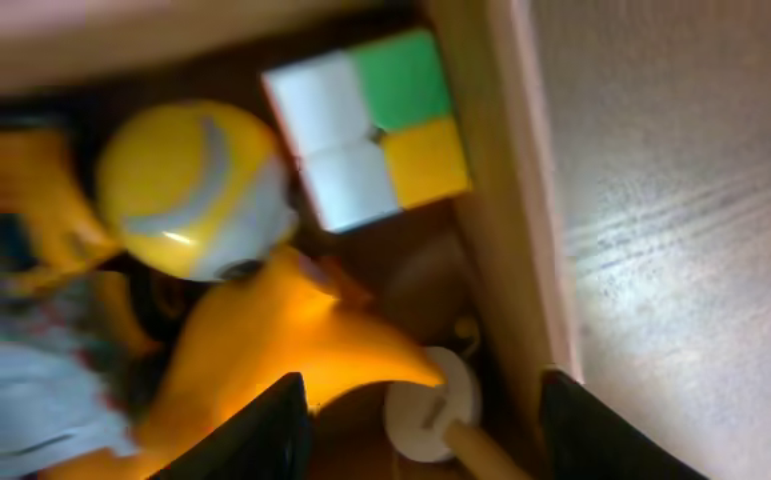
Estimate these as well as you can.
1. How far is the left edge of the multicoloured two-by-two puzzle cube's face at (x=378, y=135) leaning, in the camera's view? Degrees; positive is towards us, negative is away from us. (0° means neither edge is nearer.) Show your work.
Normal (right, down, forward): (0.07, 0.28, -0.96)
Result: 3
